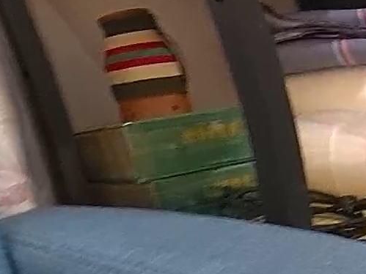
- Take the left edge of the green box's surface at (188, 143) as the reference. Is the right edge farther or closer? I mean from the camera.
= Farther.
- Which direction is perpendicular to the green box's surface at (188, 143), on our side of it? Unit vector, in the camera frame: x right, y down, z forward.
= x=0.53, y=-0.14, z=-0.84
